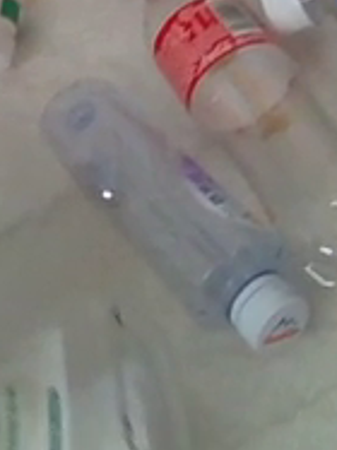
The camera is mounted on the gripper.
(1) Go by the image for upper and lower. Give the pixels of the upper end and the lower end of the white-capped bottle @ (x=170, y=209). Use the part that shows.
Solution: (x=58, y=95) and (x=295, y=337)
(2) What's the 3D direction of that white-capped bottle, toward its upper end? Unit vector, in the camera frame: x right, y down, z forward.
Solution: x=-0.58, y=-0.59, z=0.56
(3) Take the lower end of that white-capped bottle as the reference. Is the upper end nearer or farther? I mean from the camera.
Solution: farther
